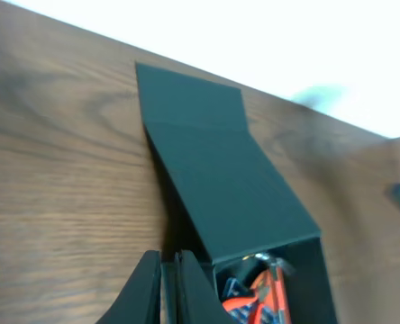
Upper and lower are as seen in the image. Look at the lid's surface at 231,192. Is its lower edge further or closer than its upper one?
Closer
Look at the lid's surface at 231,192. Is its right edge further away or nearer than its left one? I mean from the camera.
Further away
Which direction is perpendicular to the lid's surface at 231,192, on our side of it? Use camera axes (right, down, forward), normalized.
[0.46, -0.68, -0.57]
